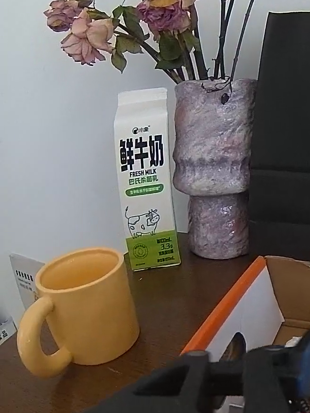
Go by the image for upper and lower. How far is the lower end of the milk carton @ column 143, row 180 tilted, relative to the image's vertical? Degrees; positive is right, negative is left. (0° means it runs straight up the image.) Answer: 4
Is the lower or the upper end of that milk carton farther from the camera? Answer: Lower.
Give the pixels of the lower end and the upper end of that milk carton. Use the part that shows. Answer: column 154, row 270 and column 141, row 89
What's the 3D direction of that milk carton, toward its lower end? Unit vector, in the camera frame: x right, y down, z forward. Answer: [0.12, 0.97, 0.21]
